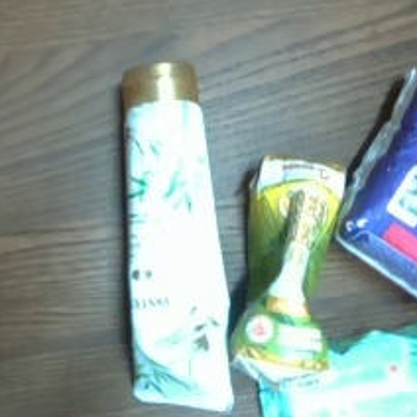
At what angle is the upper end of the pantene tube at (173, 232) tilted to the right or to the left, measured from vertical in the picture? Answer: Left by 5 deg.
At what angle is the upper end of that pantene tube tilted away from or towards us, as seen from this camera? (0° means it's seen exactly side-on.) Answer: Away by 2 deg.
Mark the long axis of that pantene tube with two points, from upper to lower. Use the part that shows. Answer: (158, 63) and (188, 412)
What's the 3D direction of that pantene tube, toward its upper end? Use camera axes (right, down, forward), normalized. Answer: (-0.09, -0.99, 0.06)
